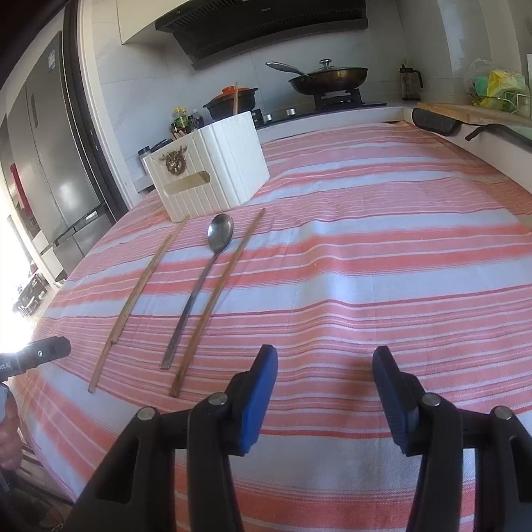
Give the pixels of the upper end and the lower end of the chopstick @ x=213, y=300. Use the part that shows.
x=264, y=208 and x=172, y=396

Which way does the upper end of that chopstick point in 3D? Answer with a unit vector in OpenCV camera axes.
(0.26, -0.64, 0.72)

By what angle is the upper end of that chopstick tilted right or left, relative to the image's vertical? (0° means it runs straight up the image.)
26 degrees right

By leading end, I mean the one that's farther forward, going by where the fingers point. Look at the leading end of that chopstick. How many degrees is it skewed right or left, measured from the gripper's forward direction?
6 degrees right

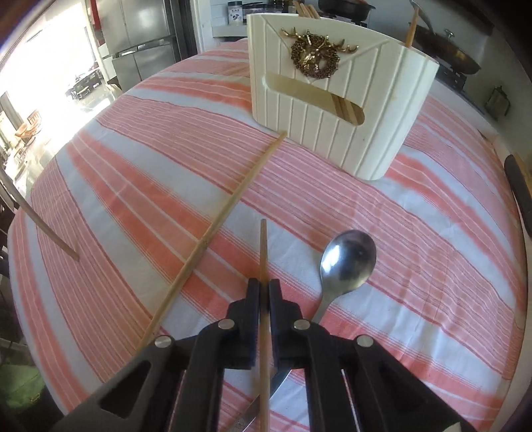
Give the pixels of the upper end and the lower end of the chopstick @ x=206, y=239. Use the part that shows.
x=285, y=131 and x=138, y=352

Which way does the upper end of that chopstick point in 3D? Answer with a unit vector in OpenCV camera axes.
(0.46, -0.77, 0.44)

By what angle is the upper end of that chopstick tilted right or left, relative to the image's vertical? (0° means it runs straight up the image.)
34 degrees right

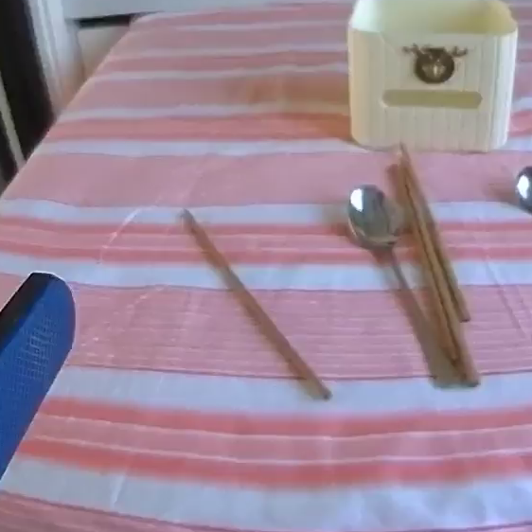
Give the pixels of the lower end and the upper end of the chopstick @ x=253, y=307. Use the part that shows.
x=327, y=400 and x=182, y=210

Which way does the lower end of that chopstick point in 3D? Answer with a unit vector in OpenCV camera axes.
(0.47, 0.56, -0.68)

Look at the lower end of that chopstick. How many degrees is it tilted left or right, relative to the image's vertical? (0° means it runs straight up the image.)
37 degrees right

